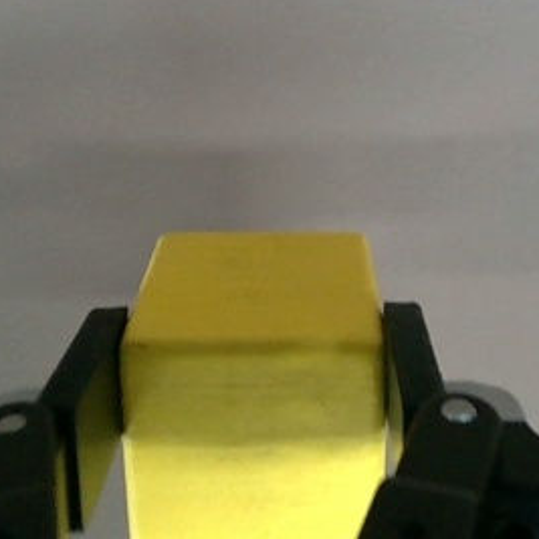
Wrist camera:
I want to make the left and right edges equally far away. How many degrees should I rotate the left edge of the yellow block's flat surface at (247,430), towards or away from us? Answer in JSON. {"turn": "towards", "degrees": 6}
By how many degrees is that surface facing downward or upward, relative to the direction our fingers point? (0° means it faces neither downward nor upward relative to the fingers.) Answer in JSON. {"direction": "down", "degrees": 3}
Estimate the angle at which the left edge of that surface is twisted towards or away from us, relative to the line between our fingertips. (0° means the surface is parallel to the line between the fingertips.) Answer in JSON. {"direction": "away", "degrees": 2}
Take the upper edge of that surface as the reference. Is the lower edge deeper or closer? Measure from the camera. deeper
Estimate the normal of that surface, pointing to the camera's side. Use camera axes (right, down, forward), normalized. x=-0.06, y=0.42, z=-0.90
